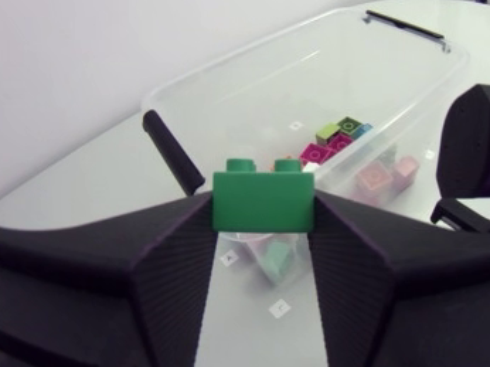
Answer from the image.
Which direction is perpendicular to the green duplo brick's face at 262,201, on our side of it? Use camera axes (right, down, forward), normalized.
x=-0.07, y=0.09, z=-0.99

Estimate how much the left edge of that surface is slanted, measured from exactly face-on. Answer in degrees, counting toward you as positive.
-1

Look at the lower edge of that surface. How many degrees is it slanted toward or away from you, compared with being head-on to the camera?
away by 9°

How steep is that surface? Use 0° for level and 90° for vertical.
46°

